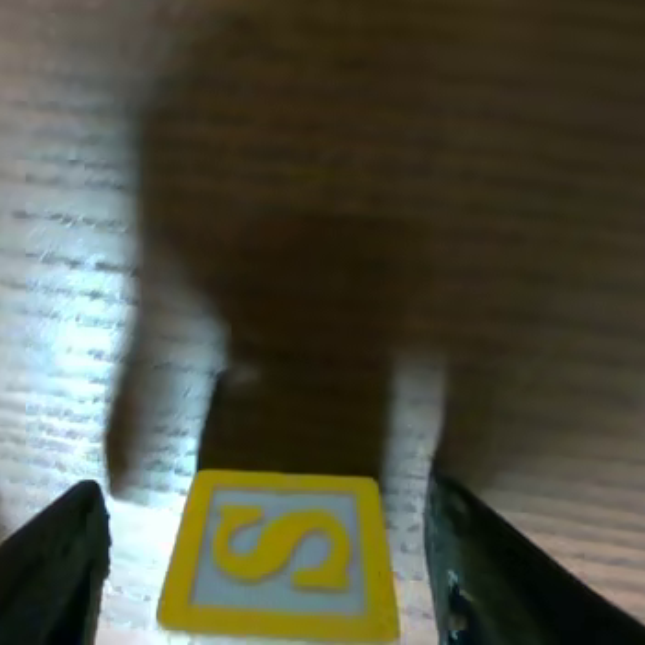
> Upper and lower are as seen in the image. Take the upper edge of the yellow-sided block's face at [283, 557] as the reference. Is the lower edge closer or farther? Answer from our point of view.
closer
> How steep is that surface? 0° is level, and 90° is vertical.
79°
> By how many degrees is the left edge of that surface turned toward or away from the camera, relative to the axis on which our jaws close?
away from the camera by 2°
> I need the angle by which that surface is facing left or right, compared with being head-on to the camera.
0°
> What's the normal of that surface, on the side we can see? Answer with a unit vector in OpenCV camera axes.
(0.03, -0.82, -0.57)
